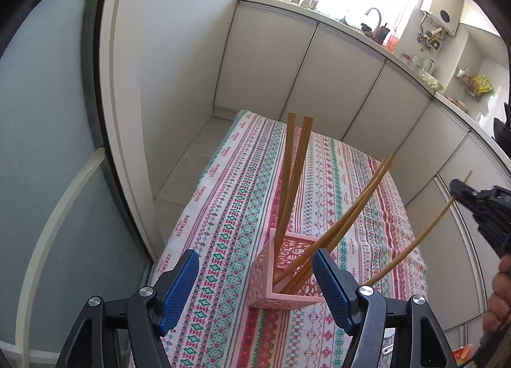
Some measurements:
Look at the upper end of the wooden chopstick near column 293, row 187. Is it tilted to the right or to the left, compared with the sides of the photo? To the right
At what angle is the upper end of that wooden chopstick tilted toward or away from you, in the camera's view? 20° toward me
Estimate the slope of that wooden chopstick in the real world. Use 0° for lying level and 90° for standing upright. 64°
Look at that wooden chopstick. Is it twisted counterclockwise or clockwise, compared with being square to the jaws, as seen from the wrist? Clockwise
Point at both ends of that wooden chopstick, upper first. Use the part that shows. column 310, row 116 and column 273, row 256
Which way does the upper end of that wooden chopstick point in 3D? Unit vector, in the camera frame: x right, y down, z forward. x=0.17, y=-0.93, z=-0.33
